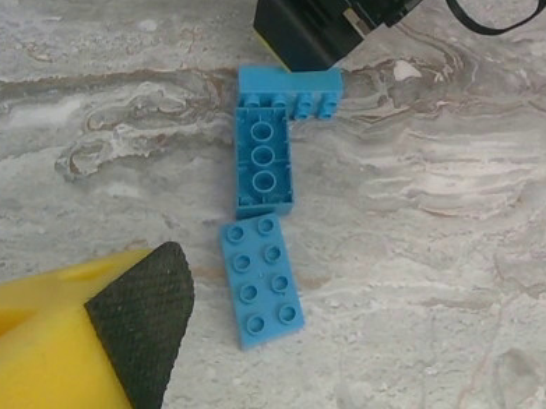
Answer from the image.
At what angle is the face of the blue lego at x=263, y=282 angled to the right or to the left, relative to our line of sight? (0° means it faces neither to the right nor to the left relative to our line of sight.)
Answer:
to the right by 4 degrees
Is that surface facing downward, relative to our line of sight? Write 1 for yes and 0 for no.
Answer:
0
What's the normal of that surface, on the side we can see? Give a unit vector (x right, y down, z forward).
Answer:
[0.08, -0.32, -0.94]
